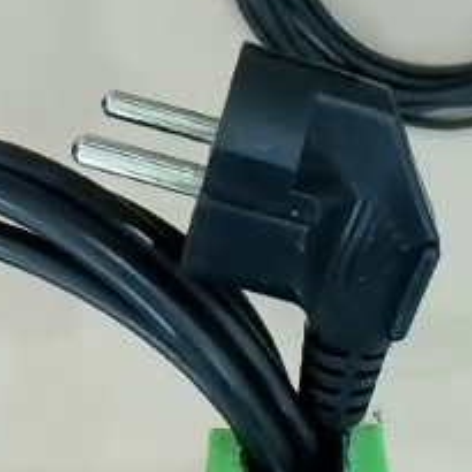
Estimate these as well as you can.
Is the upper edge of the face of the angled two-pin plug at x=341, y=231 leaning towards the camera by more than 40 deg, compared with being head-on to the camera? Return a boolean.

false

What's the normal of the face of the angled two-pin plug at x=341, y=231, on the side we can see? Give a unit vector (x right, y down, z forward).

x=-0.11, y=0.38, z=-0.92

